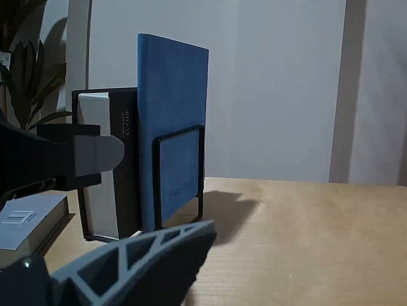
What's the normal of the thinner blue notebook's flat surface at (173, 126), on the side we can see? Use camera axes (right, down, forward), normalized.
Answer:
(0.92, 0.11, -0.39)
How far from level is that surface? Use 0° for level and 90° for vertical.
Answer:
90 deg
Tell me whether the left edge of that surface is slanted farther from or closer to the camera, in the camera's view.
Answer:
closer to the camera
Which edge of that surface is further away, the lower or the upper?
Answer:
the lower edge
